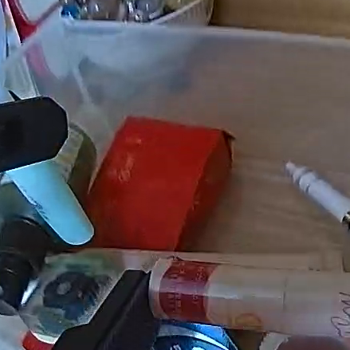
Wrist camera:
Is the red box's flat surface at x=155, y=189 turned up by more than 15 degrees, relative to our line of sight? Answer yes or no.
yes
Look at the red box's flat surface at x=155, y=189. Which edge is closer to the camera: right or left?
the right edge
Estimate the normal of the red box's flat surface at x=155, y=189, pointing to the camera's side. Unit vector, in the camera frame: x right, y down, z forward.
(-0.32, -0.49, -0.81)
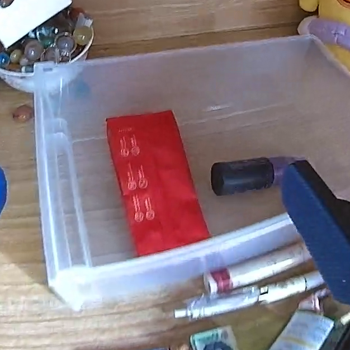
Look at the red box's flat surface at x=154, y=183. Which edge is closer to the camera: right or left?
the left edge
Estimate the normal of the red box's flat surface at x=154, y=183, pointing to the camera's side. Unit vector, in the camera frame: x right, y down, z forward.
(0.20, -0.35, -0.92)
